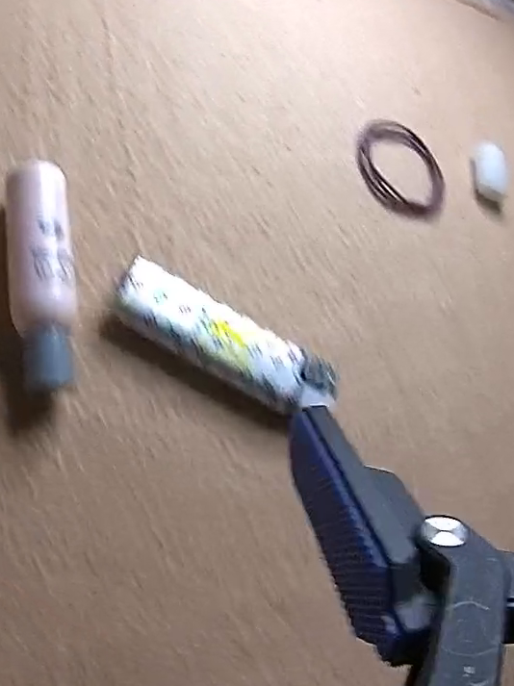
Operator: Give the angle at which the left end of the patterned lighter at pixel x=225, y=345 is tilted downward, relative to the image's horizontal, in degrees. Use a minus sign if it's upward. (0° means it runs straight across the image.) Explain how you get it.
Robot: Ends: left x=119, y=282; right x=331, y=406
Result: -30
